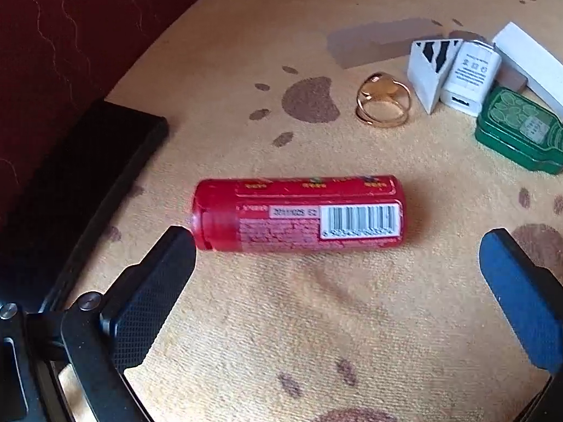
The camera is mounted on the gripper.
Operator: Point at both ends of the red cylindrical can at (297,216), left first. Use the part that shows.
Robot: (190,214) and (405,211)
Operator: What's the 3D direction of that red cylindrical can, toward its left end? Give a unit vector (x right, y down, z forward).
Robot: x=-1.00, y=0.01, z=0.08
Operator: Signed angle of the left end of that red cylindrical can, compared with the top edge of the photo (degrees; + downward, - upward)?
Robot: 1
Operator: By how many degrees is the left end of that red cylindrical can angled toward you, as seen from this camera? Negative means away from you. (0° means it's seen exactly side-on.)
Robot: -2
